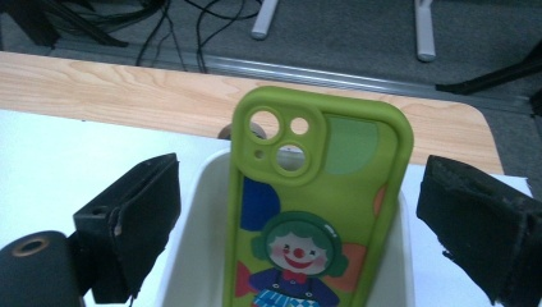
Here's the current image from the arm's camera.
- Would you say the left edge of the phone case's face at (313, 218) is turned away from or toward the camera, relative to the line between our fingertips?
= Away from the camera.
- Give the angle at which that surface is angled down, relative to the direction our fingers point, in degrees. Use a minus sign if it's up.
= 3
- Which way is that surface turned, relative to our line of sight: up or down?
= Down.
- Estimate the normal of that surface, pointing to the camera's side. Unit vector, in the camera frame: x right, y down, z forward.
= x=-0.20, y=0.35, z=-0.92
